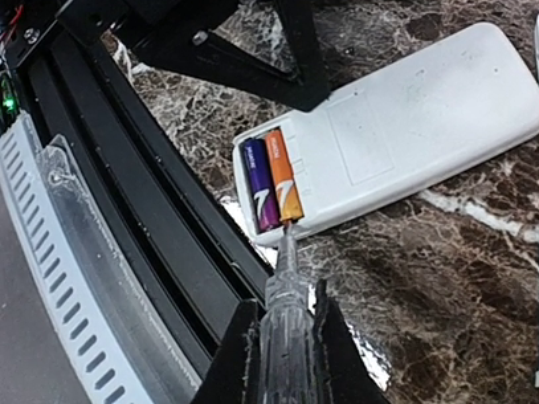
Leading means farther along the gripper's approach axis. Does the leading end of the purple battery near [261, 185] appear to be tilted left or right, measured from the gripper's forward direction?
Left
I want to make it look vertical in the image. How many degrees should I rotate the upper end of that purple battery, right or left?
Turn it 12° right
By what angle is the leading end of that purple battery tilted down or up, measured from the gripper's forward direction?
30° up
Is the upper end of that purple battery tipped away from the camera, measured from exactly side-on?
Yes
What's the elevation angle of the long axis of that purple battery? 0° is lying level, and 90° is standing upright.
1°
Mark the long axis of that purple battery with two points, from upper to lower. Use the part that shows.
[251, 139] and [271, 230]
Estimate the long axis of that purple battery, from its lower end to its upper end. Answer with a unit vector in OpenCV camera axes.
(-0.20, -0.92, 0.34)
